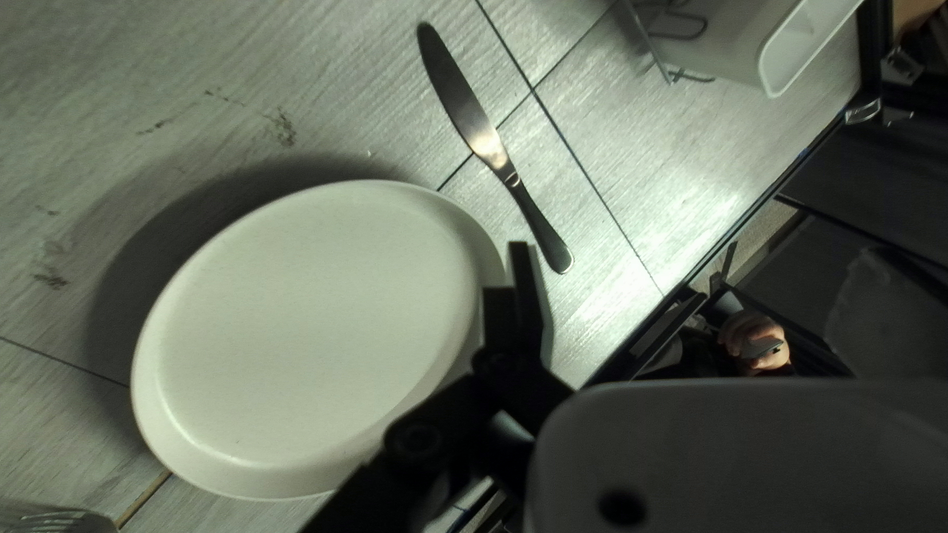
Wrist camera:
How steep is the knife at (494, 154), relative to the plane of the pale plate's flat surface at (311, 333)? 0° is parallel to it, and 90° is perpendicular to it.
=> 1 degree
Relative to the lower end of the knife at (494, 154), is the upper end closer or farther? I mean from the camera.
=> closer
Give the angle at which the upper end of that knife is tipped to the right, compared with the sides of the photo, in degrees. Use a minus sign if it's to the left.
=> -33
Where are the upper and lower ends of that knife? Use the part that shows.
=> (413, 29) and (568, 270)
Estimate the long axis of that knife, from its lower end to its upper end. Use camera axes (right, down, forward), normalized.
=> x=-0.48, y=-0.58, z=-0.66
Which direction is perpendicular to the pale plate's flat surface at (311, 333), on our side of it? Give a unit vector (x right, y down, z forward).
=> x=0.51, y=0.45, z=-0.73
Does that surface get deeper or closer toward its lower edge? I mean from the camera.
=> deeper
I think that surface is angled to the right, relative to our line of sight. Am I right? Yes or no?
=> yes
